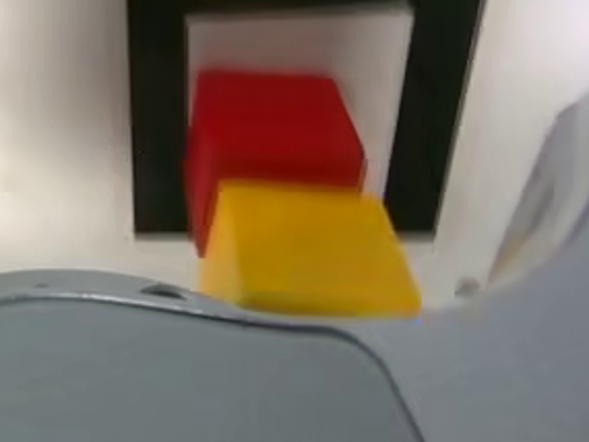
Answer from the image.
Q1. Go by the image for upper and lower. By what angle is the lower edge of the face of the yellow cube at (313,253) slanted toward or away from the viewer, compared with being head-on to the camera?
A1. toward the viewer by 44 deg

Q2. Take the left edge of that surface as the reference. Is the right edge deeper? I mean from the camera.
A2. yes

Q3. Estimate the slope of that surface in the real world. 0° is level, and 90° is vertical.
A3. 87 deg

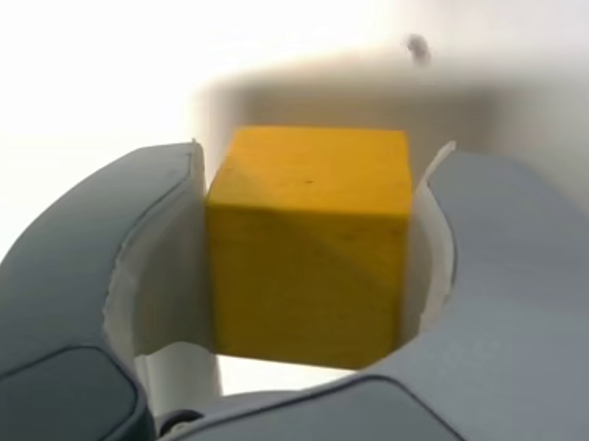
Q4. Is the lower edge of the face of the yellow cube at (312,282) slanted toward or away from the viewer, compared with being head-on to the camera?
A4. away from the viewer

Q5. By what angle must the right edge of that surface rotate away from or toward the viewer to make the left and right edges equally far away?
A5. turn it away from the viewer by 3 deg

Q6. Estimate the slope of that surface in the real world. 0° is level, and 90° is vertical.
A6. 10 deg

